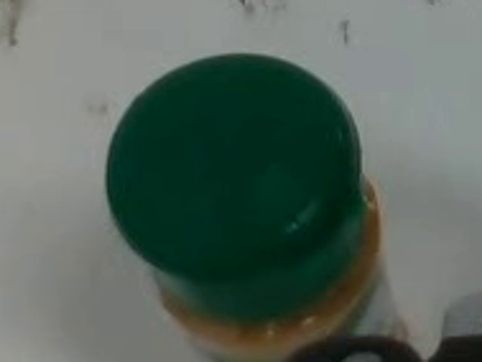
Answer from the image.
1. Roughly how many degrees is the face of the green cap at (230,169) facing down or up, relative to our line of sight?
up by 23 degrees
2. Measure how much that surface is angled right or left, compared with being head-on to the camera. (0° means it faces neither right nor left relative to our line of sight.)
left by 16 degrees
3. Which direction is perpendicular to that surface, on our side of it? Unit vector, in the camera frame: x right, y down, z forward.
(-0.25, -0.37, -0.89)
